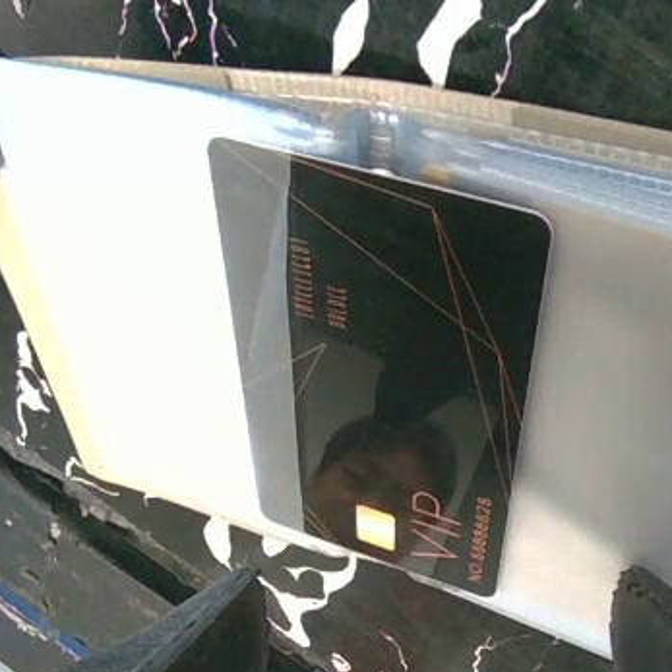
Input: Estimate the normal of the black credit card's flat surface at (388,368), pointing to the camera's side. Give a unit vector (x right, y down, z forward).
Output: x=-0.46, y=0.52, z=-0.71
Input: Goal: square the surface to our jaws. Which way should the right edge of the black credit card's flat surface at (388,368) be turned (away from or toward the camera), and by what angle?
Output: turn it away from the camera by 23 deg
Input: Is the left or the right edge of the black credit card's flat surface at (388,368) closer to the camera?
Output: the right edge
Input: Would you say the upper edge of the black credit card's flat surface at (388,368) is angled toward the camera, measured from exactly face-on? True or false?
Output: true
